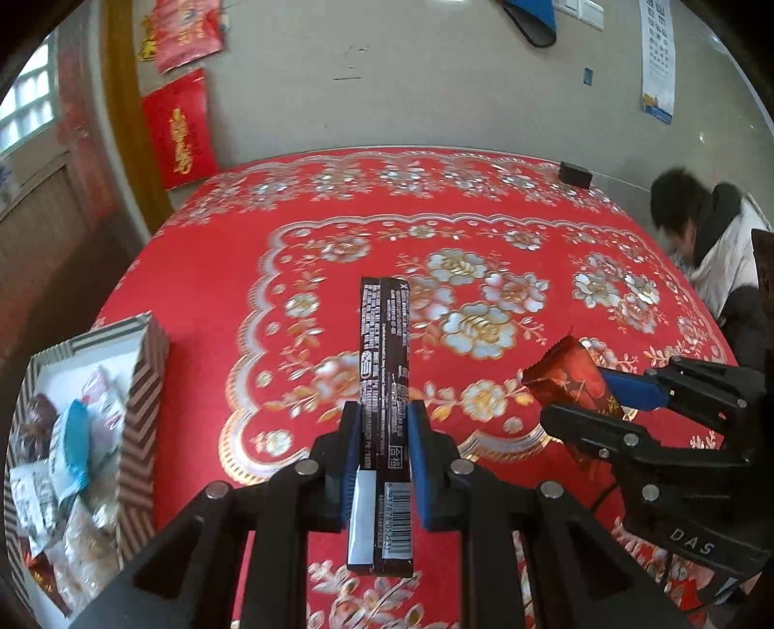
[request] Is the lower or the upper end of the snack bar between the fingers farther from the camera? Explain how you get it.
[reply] Ends: upper x=386, y=277; lower x=380, y=576
Axis, lower to upper (right, down, forward): (0.01, -0.83, 0.56)
Result: Upper
